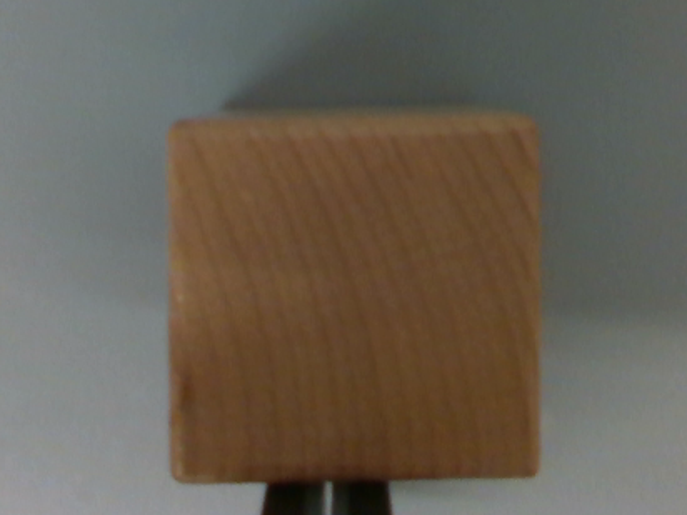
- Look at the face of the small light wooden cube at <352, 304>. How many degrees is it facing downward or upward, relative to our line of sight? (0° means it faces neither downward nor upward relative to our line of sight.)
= Downward by 14 deg
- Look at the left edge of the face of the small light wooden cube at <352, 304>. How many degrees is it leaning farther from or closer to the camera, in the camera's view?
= 0 deg
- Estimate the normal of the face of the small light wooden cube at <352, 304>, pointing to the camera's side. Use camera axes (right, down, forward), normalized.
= [0.00, 0.19, -0.98]
